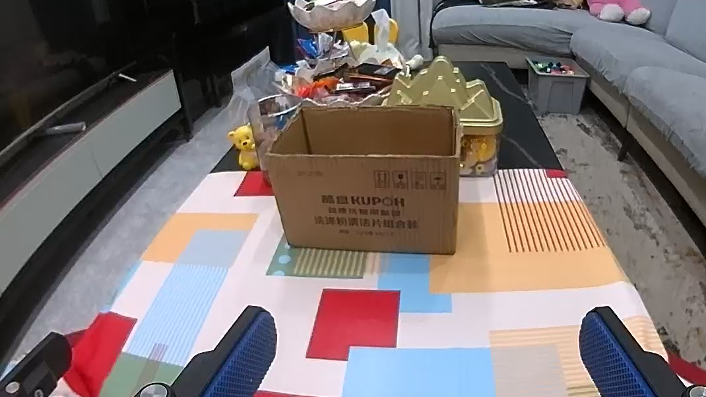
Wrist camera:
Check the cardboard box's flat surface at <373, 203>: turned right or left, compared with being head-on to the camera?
Left.
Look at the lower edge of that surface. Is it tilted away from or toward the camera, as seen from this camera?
Away from the camera.
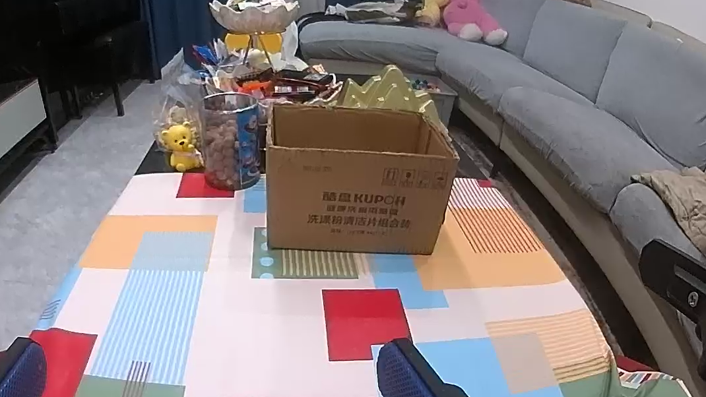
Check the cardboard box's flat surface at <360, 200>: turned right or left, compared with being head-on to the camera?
Right.
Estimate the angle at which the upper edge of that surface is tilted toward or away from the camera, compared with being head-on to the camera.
34° toward the camera.
